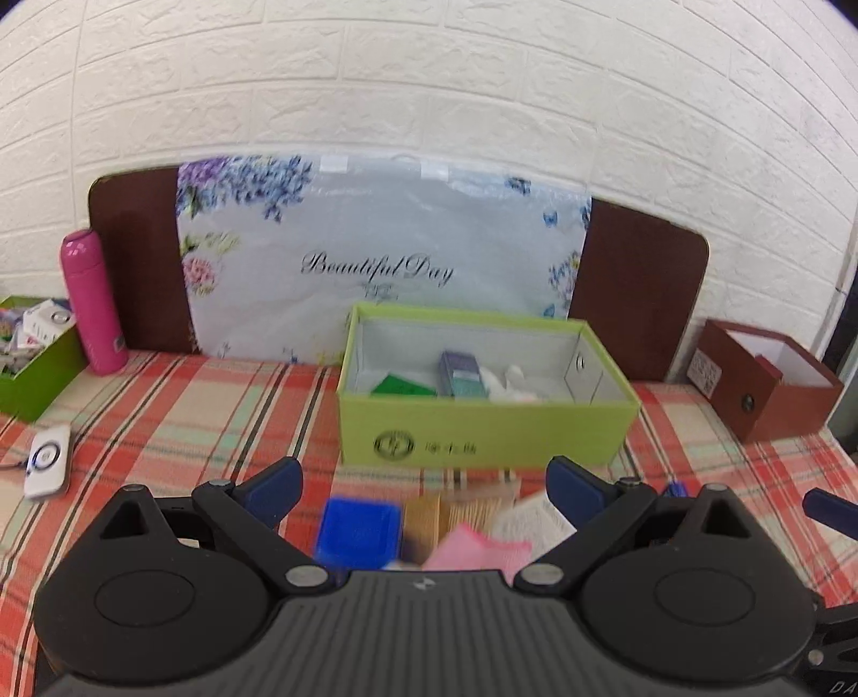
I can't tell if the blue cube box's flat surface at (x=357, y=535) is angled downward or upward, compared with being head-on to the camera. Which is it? up
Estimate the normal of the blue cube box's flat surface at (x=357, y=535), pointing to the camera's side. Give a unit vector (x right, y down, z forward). (0.11, -0.81, -0.57)
